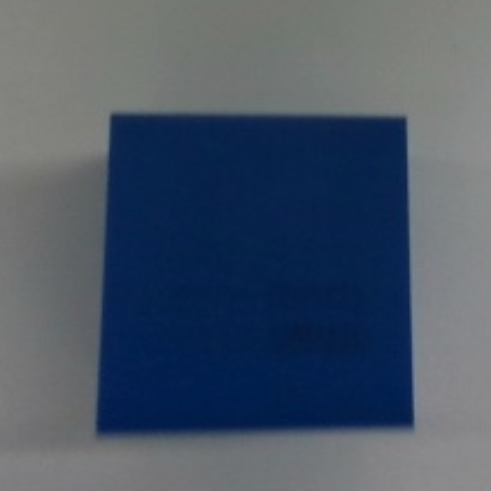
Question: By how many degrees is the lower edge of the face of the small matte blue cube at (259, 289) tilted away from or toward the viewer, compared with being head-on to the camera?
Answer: Toward by 1°

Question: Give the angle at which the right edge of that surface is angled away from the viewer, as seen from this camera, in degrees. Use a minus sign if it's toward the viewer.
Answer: 1

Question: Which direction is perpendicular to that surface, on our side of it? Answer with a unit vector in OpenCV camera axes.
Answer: x=0.00, y=-0.06, z=-1.00

